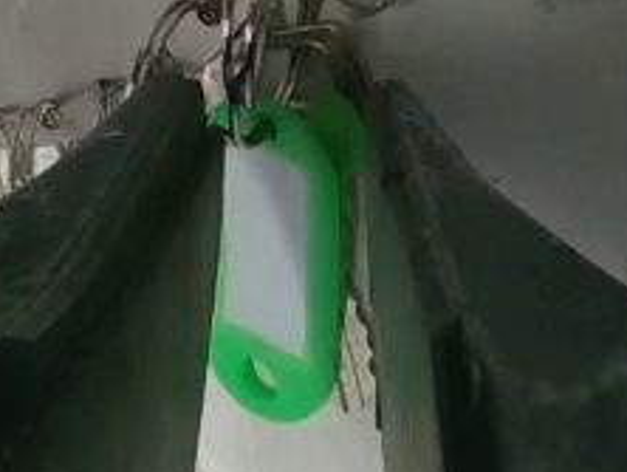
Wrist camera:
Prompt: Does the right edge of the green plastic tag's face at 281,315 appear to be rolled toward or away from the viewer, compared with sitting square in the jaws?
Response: Toward the viewer.

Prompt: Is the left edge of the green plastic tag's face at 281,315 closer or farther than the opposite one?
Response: Farther.

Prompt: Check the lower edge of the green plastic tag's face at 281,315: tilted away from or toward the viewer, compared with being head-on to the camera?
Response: Away from the viewer.

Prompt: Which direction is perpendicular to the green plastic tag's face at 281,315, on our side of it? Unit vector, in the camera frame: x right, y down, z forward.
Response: (-0.54, 0.37, -0.76)

